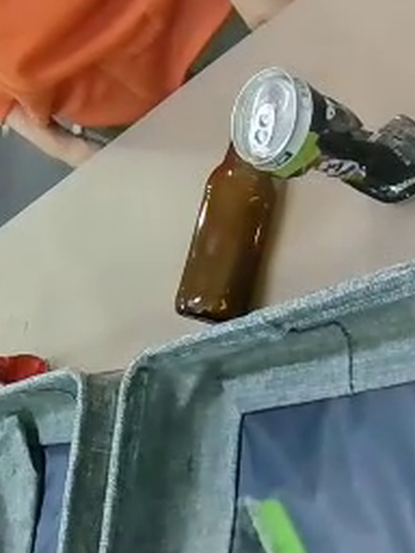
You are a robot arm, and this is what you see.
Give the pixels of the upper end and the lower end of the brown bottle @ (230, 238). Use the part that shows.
(252, 153) and (208, 323)
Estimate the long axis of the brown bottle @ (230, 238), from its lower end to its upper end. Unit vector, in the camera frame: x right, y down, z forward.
[0.26, -0.96, 0.13]
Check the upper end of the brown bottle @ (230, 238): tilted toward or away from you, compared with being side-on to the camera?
Away.
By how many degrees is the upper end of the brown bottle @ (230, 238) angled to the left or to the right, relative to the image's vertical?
Right by 15 degrees.
